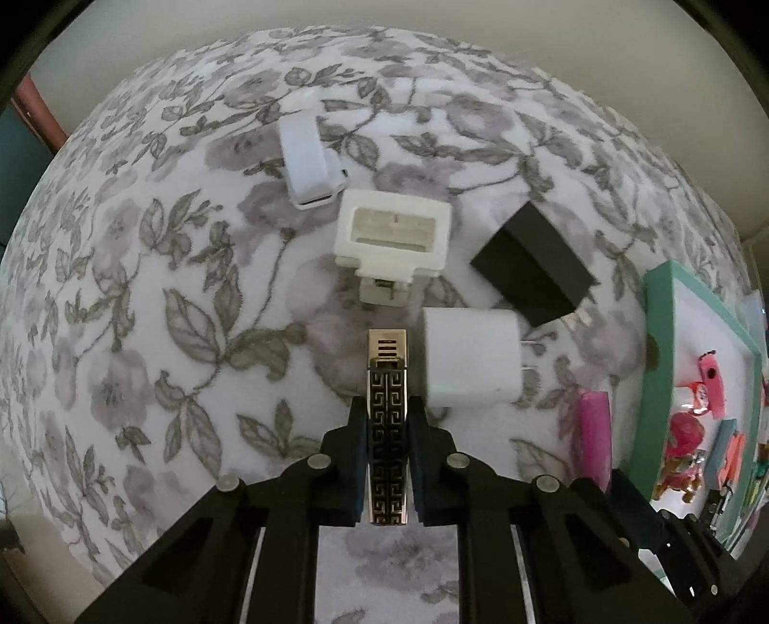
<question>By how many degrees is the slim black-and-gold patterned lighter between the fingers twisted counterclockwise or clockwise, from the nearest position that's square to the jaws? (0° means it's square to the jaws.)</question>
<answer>0°</answer>
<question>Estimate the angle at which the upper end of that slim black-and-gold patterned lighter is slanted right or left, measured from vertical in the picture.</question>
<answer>0°</answer>
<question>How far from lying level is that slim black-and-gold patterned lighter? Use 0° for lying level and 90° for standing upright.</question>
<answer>3°</answer>
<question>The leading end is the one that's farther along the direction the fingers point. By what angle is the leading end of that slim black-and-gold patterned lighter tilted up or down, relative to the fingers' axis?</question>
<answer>65° up</answer>
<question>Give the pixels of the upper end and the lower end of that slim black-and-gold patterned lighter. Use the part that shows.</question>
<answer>(387, 329) and (386, 525)</answer>
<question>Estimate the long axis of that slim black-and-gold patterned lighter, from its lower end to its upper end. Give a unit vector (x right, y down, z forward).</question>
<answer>x=0.00, y=-0.97, z=0.23</answer>
